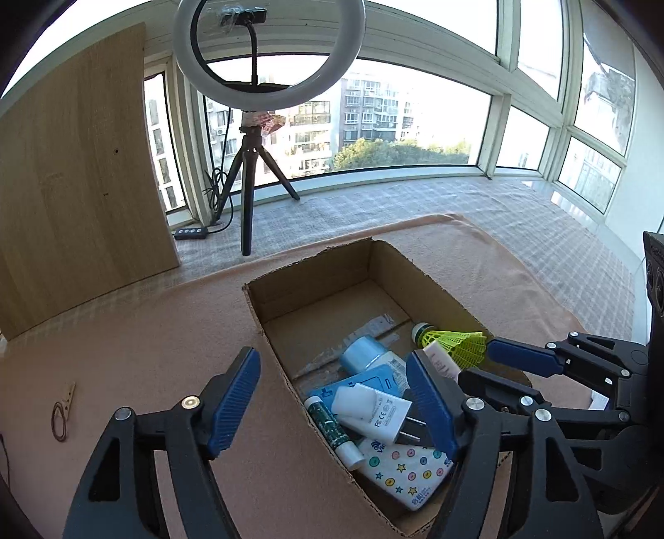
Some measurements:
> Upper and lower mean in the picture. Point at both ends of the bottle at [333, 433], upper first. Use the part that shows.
[309, 397] and [358, 468]
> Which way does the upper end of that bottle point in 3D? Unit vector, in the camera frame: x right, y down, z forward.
x=-0.49, y=-0.38, z=0.79
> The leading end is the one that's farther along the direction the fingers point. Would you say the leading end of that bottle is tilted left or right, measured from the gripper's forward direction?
left
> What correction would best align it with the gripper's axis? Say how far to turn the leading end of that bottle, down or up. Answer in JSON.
{"turn": "down", "degrees": 13}
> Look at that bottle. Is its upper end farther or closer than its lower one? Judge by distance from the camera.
farther
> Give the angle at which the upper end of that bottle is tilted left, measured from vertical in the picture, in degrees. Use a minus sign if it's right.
35
